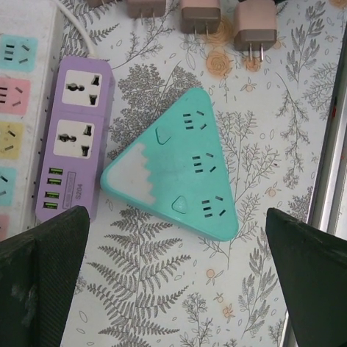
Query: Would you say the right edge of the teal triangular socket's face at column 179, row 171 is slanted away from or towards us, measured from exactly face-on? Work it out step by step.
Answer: Normal (right, down, forward): (0.28, -0.15, -0.95)
Result: away from us
